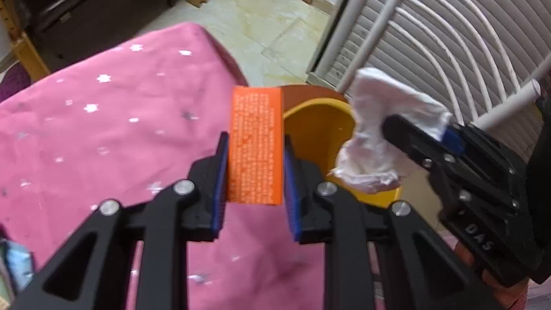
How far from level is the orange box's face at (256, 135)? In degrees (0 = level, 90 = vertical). 12°
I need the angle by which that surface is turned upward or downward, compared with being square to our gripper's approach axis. Up by 40°
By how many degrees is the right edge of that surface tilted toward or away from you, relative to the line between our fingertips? 0°
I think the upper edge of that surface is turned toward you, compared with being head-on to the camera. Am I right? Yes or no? No
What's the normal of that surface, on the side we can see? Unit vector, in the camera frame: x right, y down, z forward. (0.10, -0.15, -0.98)
